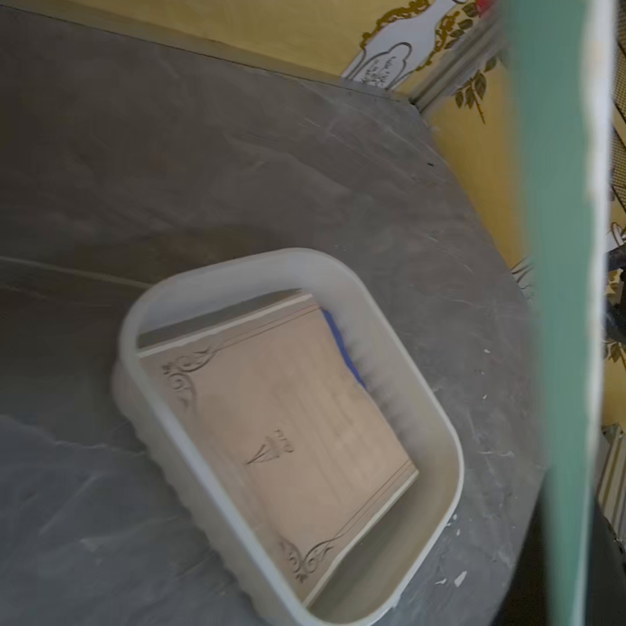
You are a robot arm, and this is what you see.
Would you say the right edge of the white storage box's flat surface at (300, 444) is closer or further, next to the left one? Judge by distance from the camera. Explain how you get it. Normal (right, down, forward): [0.41, -0.36, -0.84]
Result: Further.
